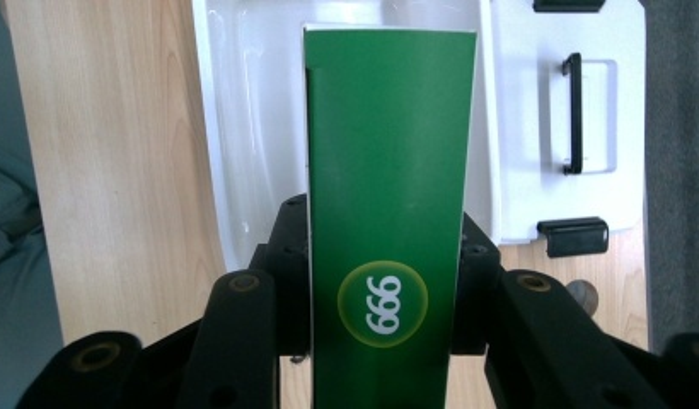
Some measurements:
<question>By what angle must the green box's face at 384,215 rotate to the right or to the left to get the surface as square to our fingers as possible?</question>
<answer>0 deg</answer>
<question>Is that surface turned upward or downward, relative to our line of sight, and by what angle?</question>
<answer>downward by 15 deg</answer>
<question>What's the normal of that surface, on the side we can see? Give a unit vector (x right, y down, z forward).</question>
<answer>x=0.04, y=0.23, z=-0.97</answer>
